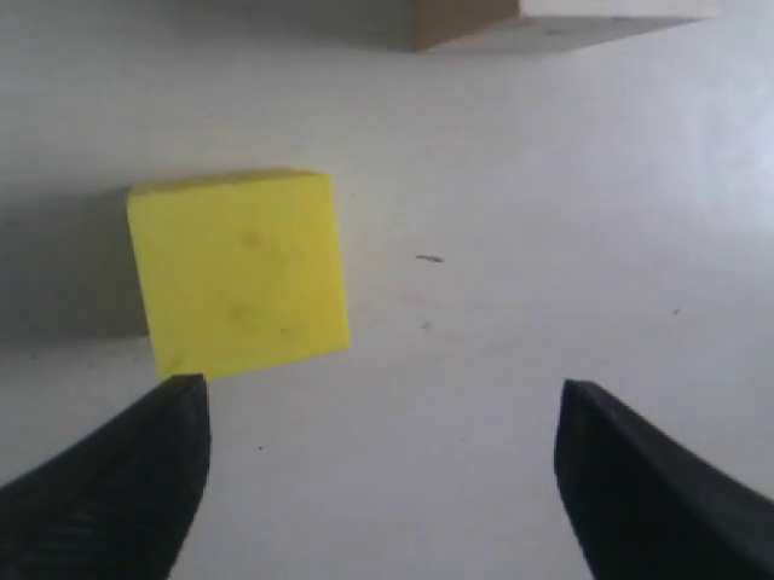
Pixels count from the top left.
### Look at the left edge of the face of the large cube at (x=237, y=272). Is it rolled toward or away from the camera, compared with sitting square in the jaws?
Toward.

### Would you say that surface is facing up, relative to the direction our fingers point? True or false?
True.

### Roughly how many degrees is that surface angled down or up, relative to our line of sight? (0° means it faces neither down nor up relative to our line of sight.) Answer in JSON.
{"direction": "down", "degrees": 10}

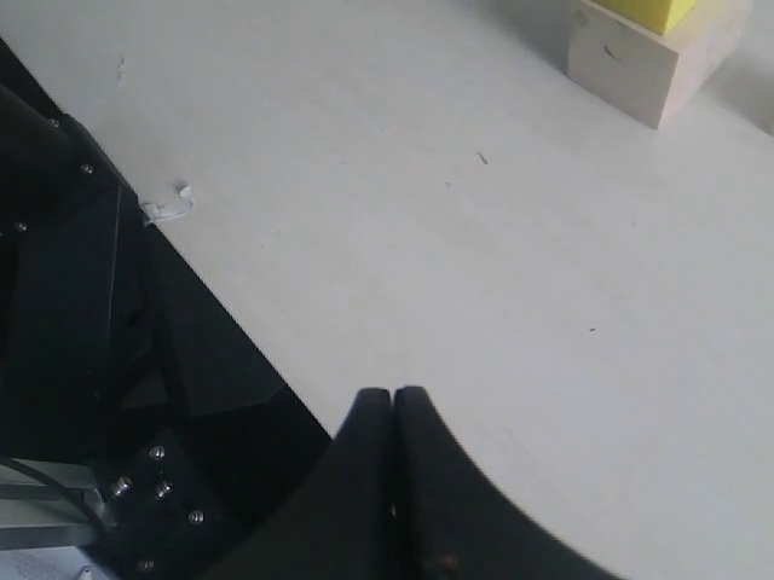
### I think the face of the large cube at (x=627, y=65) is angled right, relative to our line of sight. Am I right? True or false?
False.

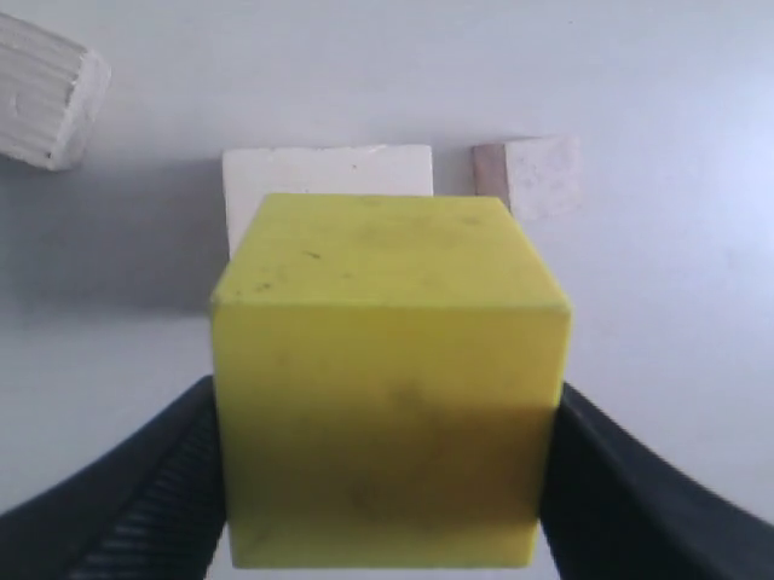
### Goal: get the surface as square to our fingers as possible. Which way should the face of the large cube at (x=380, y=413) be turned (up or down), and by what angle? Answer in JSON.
{"turn": "up", "degrees": 2}

